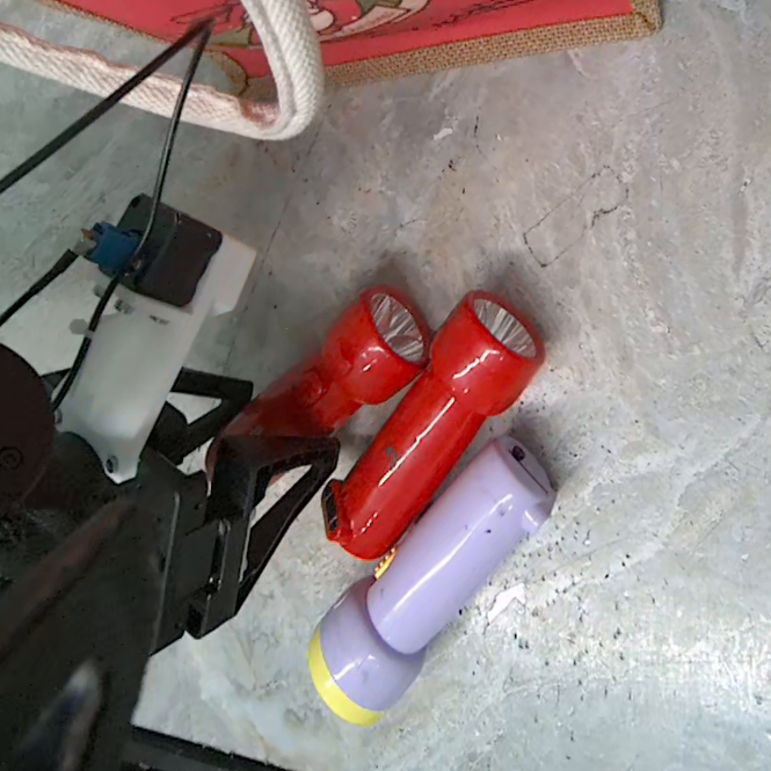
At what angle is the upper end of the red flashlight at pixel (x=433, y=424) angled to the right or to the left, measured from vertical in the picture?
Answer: to the right by 37°
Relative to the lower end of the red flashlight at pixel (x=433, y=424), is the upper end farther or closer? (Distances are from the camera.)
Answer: closer
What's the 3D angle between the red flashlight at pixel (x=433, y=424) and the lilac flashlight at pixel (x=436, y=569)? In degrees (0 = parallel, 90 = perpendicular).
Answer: 7°
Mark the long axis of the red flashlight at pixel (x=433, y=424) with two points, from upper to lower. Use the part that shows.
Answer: (x=516, y=313) and (x=341, y=548)
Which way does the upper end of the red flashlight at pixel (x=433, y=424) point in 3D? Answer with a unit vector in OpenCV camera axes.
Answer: (0.55, -0.69, -0.47)
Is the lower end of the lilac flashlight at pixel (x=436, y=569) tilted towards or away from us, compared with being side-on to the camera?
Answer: away from us
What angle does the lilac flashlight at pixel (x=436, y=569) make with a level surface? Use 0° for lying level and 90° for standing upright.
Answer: 3°
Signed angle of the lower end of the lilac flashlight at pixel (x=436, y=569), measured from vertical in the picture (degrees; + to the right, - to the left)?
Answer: -40
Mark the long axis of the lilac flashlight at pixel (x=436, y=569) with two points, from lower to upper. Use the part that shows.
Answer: (x=325, y=702) and (x=533, y=453)
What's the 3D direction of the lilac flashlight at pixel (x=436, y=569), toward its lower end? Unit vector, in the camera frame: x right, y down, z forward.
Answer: (-0.62, 0.68, 0.38)
